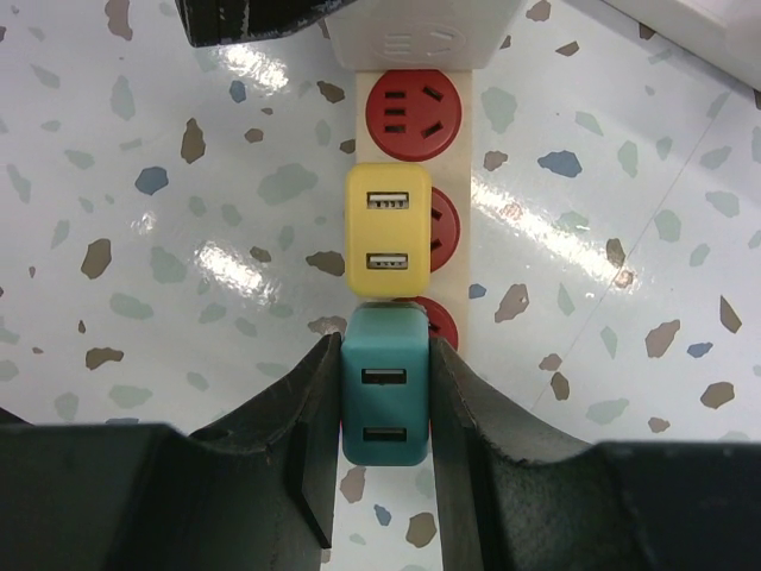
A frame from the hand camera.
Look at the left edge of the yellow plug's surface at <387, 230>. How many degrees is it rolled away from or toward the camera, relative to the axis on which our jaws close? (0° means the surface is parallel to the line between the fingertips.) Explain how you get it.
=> Normal (right, down, forward): [-0.06, 0.12, -0.99]
Line between the fingertips: [1.00, 0.00, -0.02]
Result: 2° away
